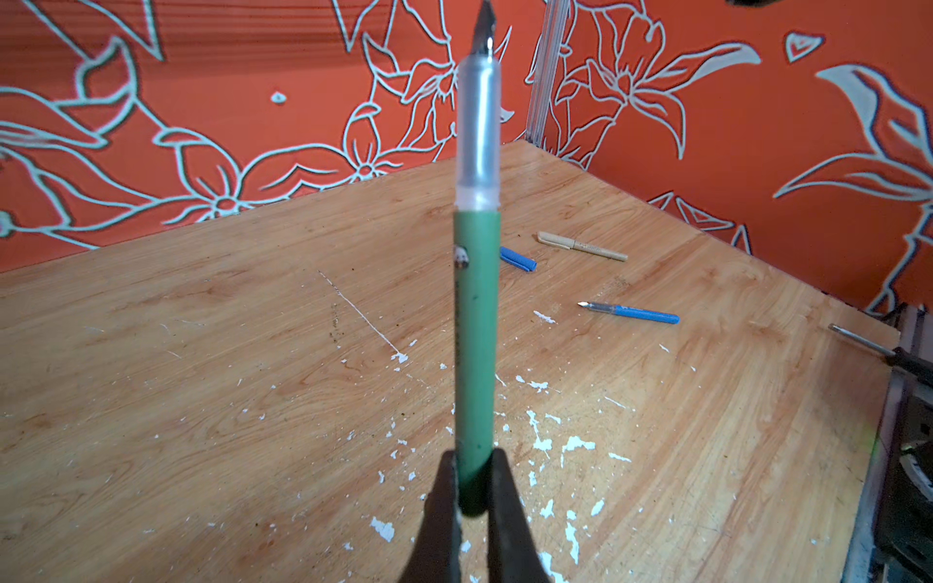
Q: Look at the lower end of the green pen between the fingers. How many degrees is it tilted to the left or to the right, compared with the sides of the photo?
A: 1° left.
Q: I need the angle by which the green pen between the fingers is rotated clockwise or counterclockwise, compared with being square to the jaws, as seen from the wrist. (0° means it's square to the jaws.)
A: 1° CW.
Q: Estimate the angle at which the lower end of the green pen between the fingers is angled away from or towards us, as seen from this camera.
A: 8° away.
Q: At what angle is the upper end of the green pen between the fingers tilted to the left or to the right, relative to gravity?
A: 6° left.
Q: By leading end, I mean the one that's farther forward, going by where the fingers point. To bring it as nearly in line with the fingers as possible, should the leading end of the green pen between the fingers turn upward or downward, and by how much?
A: Turn it 71° down.
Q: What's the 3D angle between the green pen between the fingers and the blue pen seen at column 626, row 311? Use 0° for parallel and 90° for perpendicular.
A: 84°.
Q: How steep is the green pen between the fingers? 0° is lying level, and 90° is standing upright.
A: 56°.
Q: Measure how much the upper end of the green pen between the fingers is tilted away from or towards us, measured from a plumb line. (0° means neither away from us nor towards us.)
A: 34° away.
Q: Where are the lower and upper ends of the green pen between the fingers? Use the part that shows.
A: column 471, row 516 and column 483, row 0
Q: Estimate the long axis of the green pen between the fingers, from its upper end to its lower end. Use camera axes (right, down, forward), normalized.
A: (-0.02, 0.99, 0.16)
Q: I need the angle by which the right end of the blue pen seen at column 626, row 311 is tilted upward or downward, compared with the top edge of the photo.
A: 9° down.
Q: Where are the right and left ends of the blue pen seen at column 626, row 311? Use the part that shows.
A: column 679, row 320 and column 578, row 304
